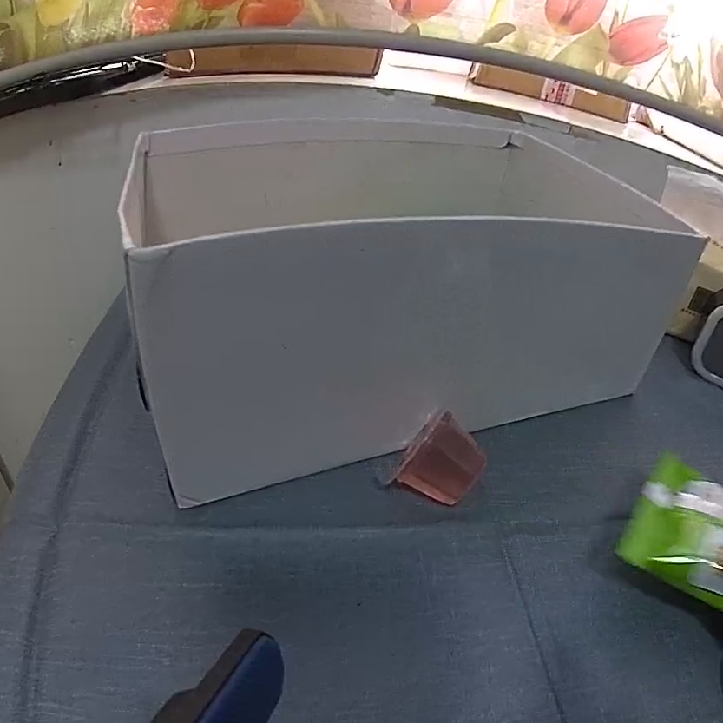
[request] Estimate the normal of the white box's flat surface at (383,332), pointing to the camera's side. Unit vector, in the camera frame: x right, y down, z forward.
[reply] x=0.36, y=0.56, z=-0.74
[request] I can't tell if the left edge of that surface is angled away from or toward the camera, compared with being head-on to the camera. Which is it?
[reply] Toward.
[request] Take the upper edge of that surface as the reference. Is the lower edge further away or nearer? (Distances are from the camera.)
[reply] Further away.
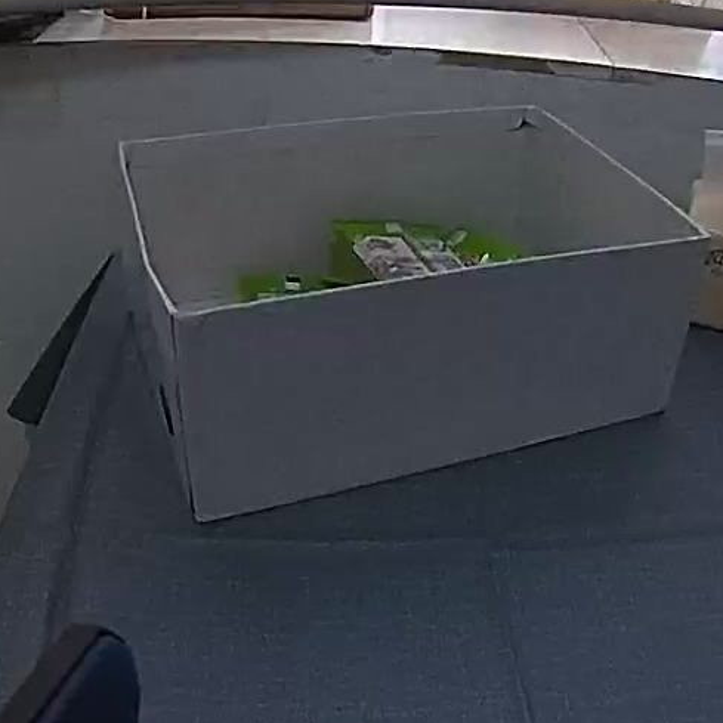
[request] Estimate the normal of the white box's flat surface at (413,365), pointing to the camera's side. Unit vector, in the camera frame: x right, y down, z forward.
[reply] x=0.34, y=0.54, z=-0.77
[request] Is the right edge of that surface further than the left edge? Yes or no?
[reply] Yes.
